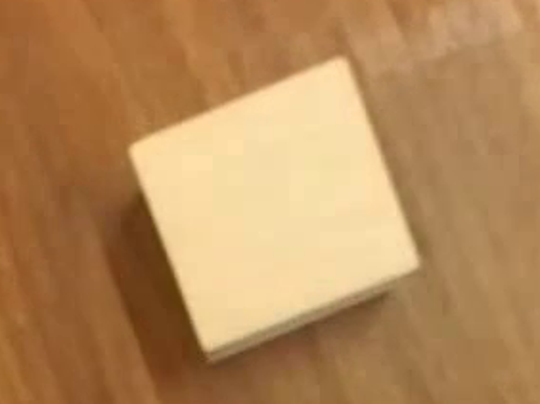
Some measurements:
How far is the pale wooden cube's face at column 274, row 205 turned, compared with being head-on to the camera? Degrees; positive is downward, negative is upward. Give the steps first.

Normal (right, down, forward): (-0.03, -0.18, -0.98)
Result: -10

